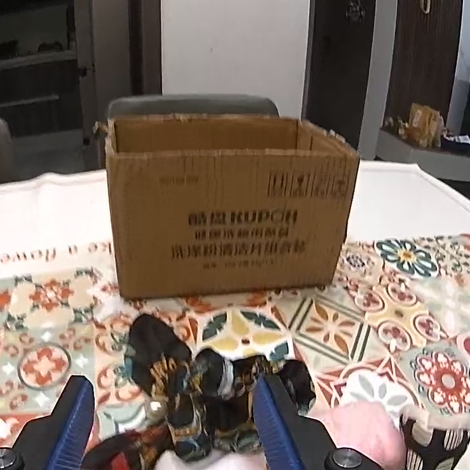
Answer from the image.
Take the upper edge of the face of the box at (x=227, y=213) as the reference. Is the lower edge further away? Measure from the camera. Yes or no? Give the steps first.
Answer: Normal (right, down, forward): (0.23, 0.51, -0.83)
Result: Yes.
